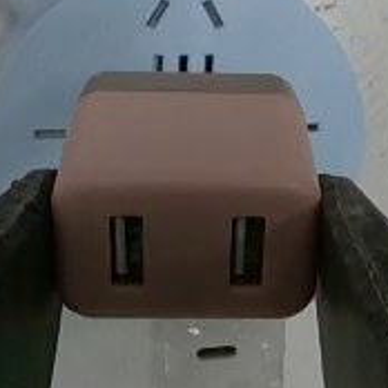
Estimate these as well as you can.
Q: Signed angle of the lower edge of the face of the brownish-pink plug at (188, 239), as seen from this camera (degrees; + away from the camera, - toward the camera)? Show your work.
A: Normal (right, down, forward): (-0.01, 0.43, -0.90)
Result: 29
